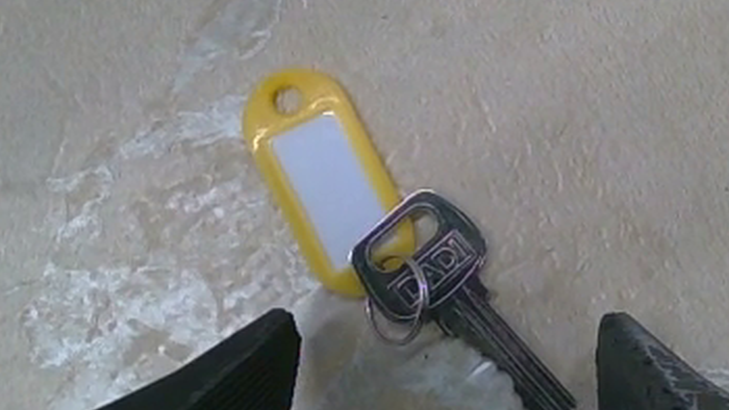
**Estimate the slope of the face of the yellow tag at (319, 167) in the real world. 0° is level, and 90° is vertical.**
1°

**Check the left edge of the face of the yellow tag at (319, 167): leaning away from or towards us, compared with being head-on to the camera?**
Away

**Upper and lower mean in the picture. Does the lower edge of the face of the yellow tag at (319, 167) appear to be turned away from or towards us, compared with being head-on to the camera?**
Towards

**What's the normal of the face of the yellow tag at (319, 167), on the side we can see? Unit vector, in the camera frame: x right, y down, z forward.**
[-0.15, -0.12, -0.98]

